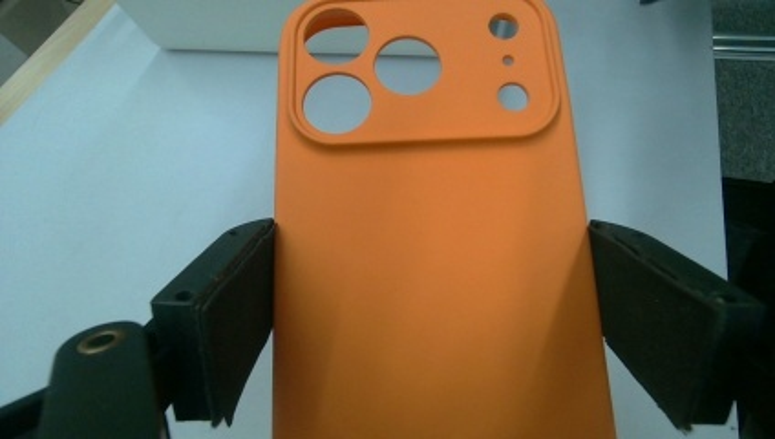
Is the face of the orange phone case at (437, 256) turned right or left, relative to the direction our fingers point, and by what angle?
Left by 1 degree
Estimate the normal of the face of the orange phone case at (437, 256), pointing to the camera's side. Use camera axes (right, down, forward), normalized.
(-0.01, -0.19, -0.98)
